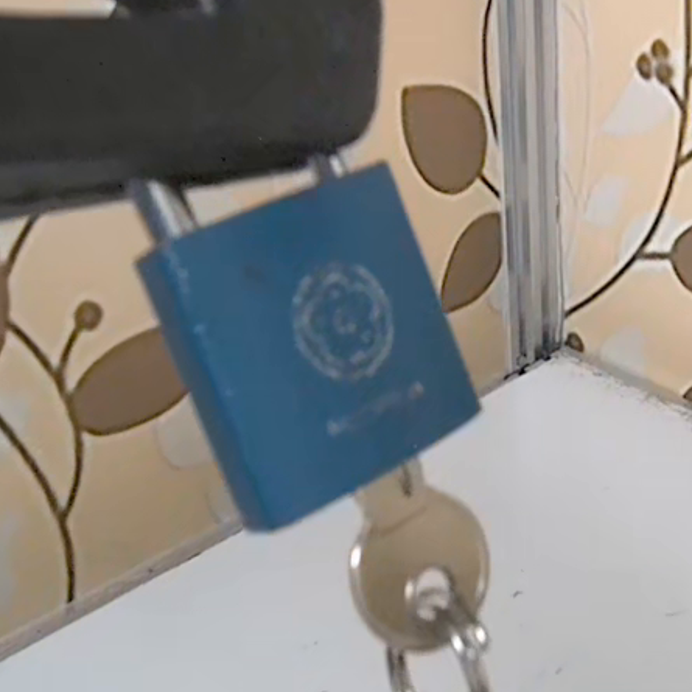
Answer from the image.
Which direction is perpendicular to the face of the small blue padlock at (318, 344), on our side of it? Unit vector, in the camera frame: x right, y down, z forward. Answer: (0.41, -0.11, -0.90)
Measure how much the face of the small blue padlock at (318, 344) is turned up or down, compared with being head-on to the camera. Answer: Up by 7 degrees.
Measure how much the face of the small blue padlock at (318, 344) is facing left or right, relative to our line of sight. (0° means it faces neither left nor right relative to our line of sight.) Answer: Right by 23 degrees.
